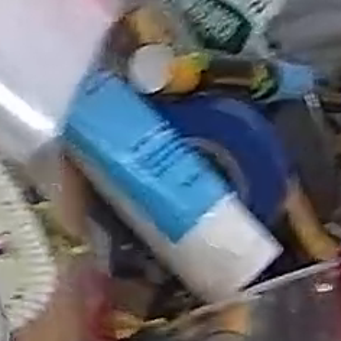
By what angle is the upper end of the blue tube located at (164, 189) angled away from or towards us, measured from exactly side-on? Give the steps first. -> Ends: upper (77, 89); lower (248, 290)
Axis, lower to upper (right, down, forward): x=-0.66, y=-0.75, z=0.11
Result: Away by 6 degrees.
